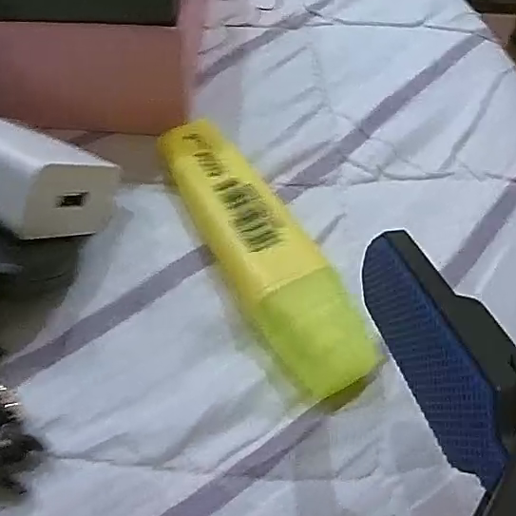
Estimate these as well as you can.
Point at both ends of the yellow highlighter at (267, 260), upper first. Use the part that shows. (180, 122) and (352, 397)
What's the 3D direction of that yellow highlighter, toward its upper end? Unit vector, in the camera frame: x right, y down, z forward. (-0.46, -0.74, 0.49)
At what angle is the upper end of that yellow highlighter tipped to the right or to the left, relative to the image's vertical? left by 32°
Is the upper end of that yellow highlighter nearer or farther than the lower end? farther
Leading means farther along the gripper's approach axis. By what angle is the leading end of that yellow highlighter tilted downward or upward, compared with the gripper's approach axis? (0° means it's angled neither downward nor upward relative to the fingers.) up by 21°
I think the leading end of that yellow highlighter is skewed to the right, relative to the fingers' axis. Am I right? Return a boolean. false
